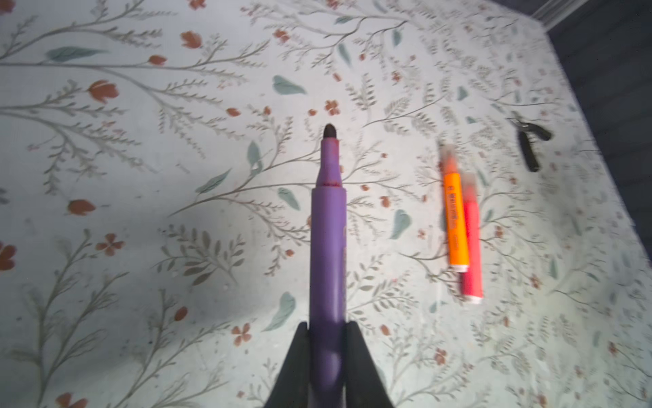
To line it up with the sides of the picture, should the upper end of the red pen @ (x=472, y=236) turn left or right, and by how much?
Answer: turn it 3 degrees right
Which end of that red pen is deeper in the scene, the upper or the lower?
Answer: upper
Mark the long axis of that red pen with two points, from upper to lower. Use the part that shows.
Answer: (x=469, y=173) and (x=476, y=304)
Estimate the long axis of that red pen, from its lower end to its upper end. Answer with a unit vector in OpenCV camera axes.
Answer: [0.18, -0.91, 0.37]
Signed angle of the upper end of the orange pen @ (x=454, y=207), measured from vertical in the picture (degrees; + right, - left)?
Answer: -6
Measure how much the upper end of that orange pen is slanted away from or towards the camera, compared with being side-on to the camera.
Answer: 18 degrees away
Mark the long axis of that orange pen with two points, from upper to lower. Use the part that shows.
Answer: (x=448, y=144) and (x=460, y=272)
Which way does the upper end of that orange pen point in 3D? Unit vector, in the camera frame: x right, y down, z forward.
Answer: [0.08, -0.95, 0.31]
